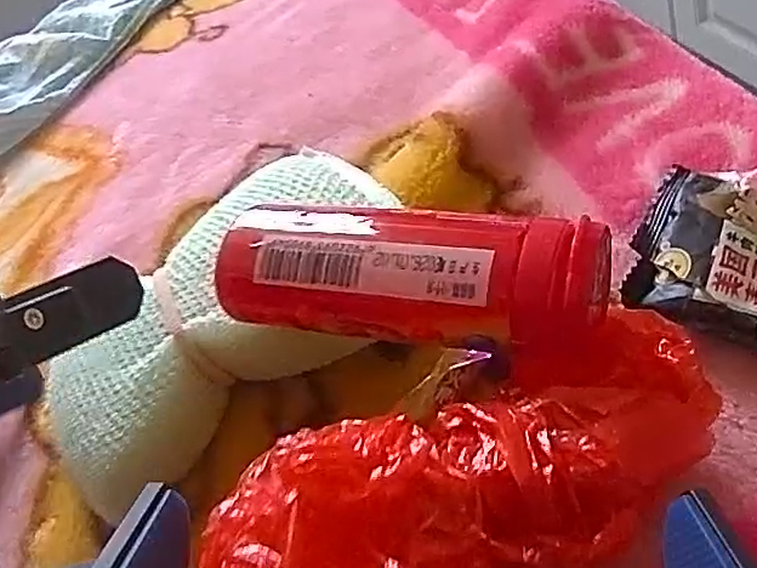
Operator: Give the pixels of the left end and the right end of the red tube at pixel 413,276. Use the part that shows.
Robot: 215,271 and 610,282
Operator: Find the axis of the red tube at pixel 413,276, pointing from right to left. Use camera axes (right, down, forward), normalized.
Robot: [-0.91, -0.03, 0.42]
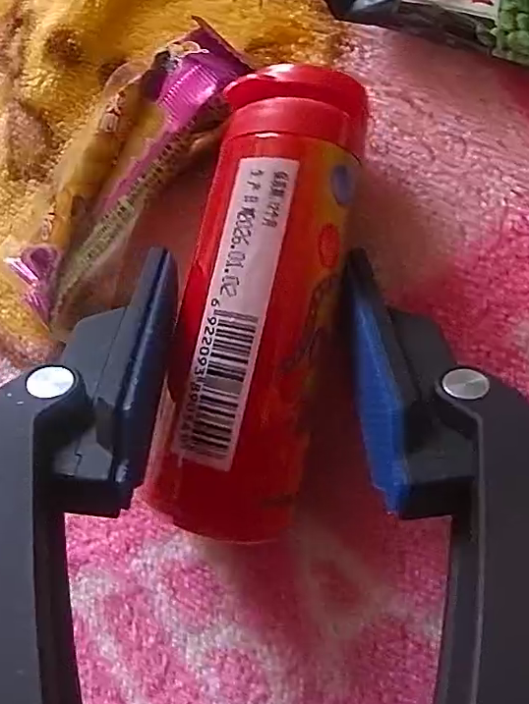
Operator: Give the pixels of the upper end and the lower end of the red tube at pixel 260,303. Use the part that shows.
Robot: 298,61 and 219,541
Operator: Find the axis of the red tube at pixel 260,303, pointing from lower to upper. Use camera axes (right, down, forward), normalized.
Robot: [0.16, -0.99, 0.07]
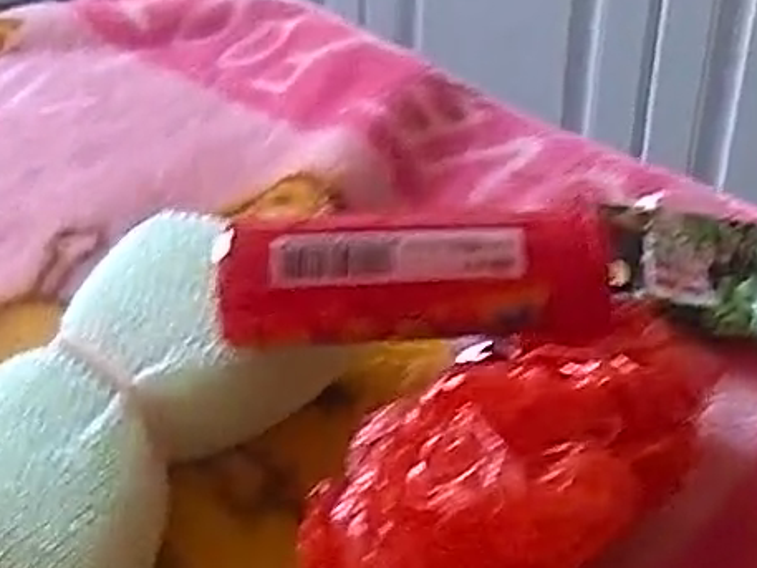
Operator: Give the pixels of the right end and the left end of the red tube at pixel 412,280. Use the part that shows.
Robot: 611,276 and 216,289
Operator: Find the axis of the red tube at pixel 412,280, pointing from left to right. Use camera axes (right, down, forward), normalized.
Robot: [1.00, -0.02, 0.01]
